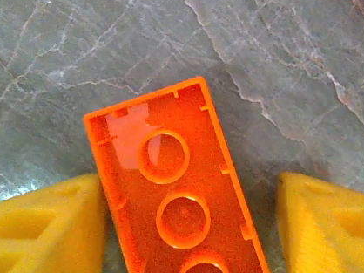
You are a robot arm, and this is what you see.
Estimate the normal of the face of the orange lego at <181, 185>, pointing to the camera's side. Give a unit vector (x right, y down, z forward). x=-0.05, y=0.15, z=-0.99
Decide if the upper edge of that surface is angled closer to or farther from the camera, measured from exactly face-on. Closer
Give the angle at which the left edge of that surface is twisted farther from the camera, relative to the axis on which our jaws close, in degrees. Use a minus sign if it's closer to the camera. 1
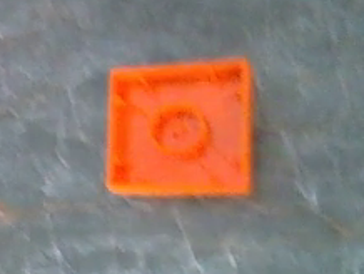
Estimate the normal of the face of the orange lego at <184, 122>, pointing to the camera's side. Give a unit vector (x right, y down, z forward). x=-0.17, y=-0.14, z=-0.97
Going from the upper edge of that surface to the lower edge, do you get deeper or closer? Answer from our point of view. Closer
